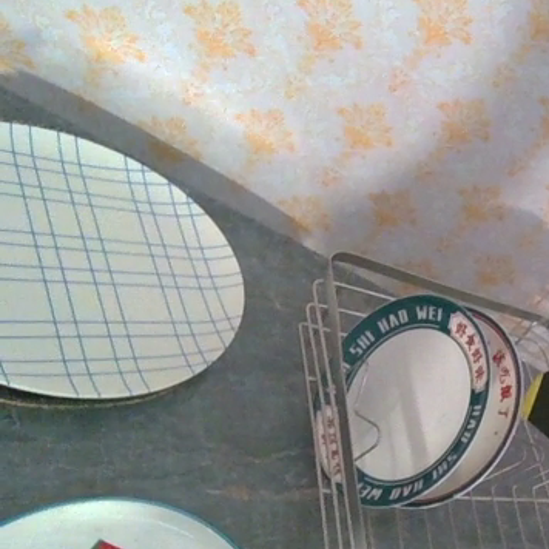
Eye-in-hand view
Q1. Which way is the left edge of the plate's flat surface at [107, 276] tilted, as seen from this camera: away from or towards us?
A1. towards

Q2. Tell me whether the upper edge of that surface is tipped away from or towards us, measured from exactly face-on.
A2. away

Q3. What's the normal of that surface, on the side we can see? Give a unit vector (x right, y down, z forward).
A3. [0.42, -0.62, -0.67]

